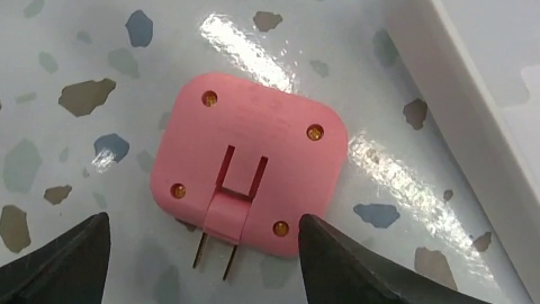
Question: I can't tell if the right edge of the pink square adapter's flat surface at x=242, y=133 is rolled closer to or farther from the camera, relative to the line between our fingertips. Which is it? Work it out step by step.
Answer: Normal (right, down, forward): (-0.06, -0.06, -1.00)
Line between the fingertips: (0.99, 0.00, 0.14)
Result: closer to the camera

